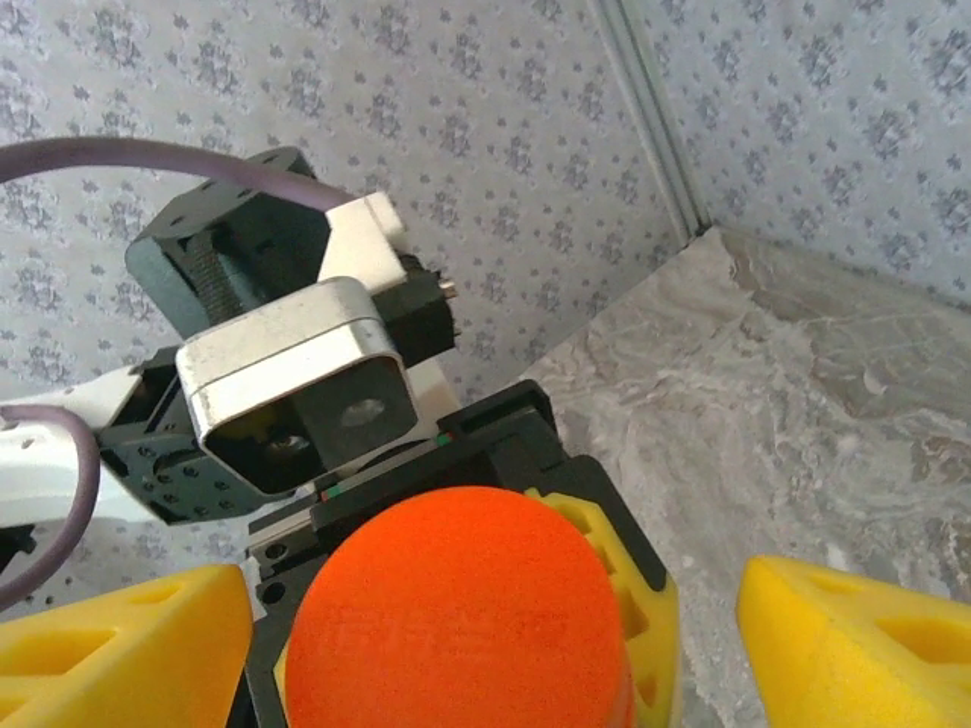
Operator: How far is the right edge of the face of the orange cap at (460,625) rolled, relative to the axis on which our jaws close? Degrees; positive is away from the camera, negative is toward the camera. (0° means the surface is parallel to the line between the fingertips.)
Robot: -5
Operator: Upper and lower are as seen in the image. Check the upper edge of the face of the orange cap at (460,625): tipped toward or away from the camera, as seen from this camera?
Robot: away
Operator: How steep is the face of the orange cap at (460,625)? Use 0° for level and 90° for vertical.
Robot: 24 deg
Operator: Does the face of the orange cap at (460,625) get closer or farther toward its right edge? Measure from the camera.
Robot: closer
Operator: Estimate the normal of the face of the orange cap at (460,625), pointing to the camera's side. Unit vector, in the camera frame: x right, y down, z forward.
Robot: [-0.10, -0.72, -0.69]
